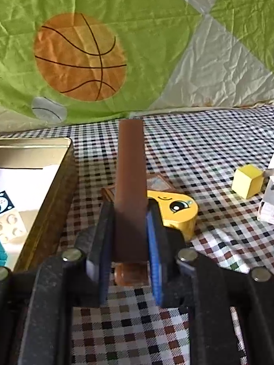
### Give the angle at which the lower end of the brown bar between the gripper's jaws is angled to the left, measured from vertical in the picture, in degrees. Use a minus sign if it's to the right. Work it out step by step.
Ends: lower (129, 262); upper (130, 119)
Result: 1

